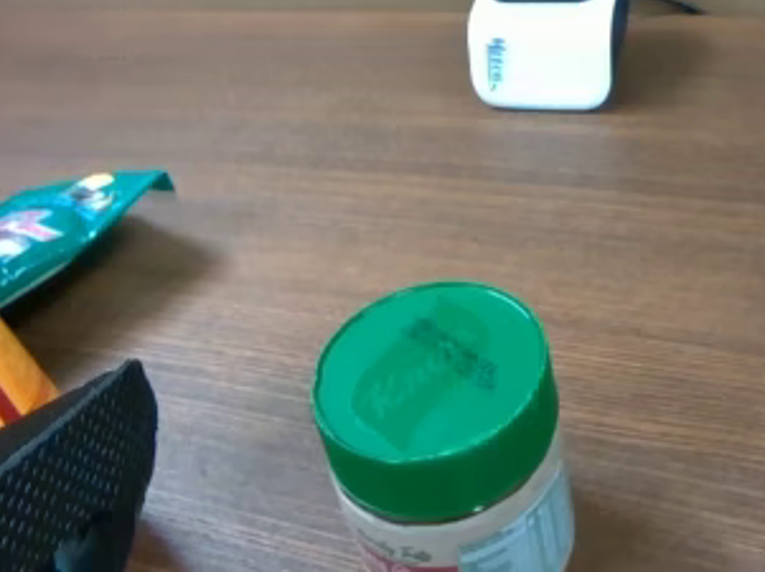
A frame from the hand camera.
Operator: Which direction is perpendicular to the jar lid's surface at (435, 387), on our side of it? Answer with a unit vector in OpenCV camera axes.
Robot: (-0.19, -0.74, -0.64)
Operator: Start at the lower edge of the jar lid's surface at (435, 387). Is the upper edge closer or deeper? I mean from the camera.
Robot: Deeper.
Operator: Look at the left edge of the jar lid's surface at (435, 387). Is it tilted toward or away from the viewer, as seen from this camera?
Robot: Away.
